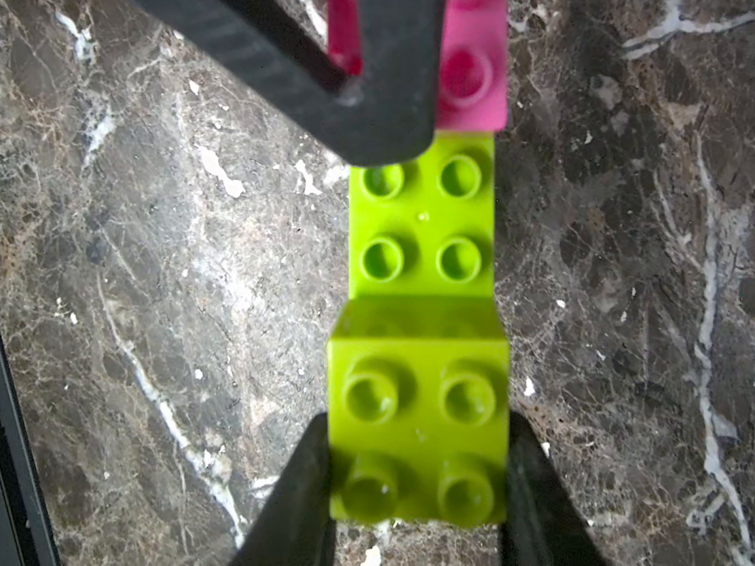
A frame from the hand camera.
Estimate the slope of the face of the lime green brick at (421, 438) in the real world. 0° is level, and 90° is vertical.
4°.
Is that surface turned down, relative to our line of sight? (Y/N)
Y
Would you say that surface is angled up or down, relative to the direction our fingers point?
Up.
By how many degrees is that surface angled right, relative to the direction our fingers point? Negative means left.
-2
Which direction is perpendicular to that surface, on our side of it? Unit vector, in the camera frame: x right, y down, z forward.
(-0.11, 0.18, -0.98)
